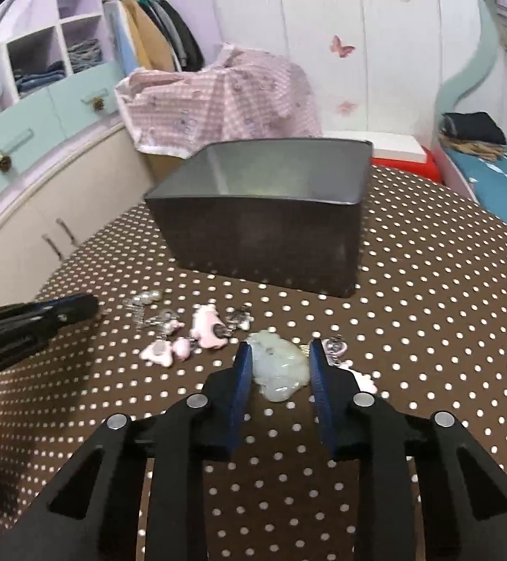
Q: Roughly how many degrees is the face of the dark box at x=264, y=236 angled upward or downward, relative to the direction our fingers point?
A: 38 degrees down
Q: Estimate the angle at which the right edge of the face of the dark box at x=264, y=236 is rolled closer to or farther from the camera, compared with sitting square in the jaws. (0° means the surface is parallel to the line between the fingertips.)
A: 20 degrees closer
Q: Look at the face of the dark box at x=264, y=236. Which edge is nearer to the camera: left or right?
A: right
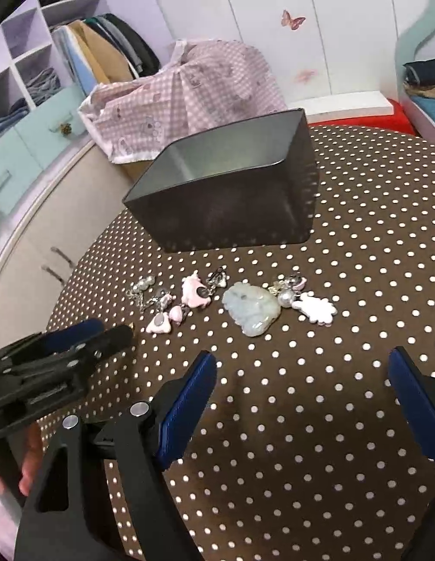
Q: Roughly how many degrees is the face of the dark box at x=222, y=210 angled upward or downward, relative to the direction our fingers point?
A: 44 degrees down
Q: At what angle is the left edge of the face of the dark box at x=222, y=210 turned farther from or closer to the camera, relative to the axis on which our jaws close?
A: 8 degrees farther
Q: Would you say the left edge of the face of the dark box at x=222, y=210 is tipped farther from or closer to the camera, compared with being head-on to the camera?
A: farther
